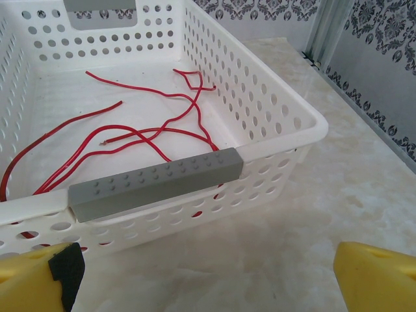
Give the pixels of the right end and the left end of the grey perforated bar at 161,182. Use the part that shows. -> 242,160 and 70,206
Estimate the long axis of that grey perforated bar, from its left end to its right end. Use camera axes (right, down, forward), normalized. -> (0.92, -0.23, 0.30)
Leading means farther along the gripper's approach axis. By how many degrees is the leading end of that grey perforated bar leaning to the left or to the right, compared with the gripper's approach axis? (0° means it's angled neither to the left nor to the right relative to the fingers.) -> 68° right
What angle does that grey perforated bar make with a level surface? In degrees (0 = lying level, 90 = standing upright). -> 1°
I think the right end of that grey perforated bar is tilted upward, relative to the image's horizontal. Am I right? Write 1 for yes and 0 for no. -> 1
